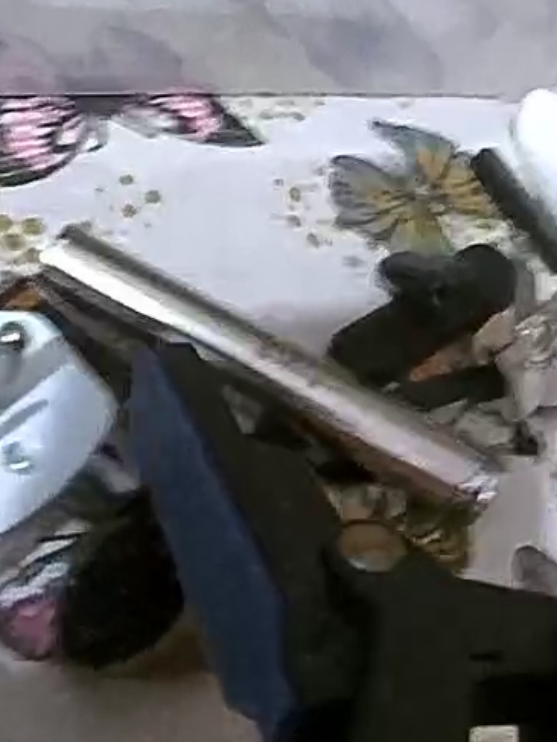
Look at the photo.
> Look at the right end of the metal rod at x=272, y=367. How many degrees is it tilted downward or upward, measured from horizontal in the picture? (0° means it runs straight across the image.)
30° down
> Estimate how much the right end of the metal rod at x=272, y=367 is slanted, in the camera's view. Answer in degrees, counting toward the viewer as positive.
-7
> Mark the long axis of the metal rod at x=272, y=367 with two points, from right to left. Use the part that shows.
x=491, y=495 and x=50, y=237
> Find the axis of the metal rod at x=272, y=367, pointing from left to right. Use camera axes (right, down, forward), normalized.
[0.86, 0.50, 0.13]
